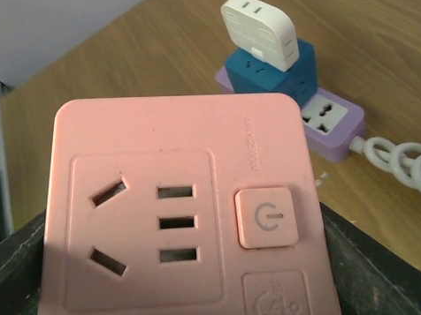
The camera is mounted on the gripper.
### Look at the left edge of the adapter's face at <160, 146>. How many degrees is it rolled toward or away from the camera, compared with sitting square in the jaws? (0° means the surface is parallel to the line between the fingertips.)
5 degrees toward

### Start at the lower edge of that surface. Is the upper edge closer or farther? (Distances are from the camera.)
farther

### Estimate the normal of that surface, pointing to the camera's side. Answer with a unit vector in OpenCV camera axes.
x=0.15, y=-0.22, z=-0.96

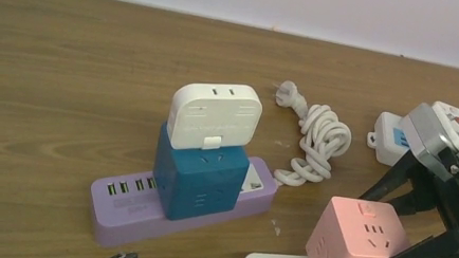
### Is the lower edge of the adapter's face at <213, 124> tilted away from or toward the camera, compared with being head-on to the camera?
away

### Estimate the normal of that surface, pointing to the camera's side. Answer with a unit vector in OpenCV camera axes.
x=0.27, y=0.70, z=-0.66

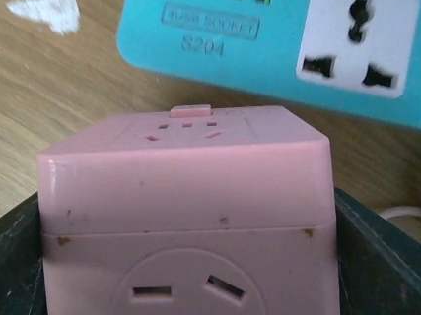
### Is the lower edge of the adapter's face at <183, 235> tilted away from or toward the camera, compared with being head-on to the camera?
away

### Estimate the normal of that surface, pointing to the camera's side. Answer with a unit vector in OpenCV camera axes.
x=0.00, y=0.22, z=-0.98

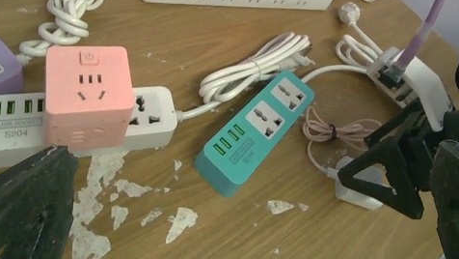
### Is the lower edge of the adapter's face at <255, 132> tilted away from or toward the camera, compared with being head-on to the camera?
toward

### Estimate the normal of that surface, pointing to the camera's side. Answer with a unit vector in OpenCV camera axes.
x=0.33, y=-0.47, z=-0.82

